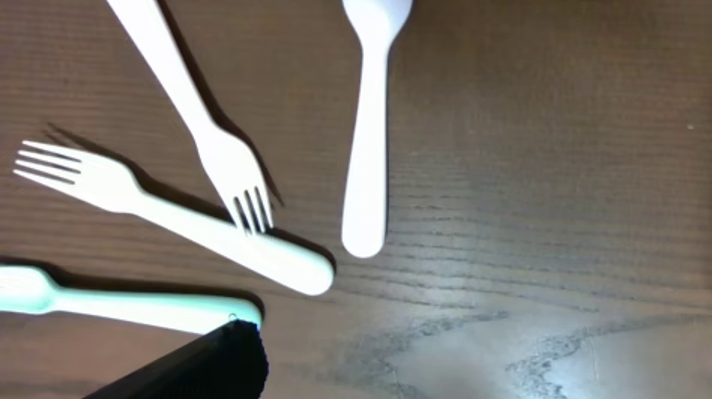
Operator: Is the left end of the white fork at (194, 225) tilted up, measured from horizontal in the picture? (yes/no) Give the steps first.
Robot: Ends: left (18, 148); right (329, 285)
Result: Yes.
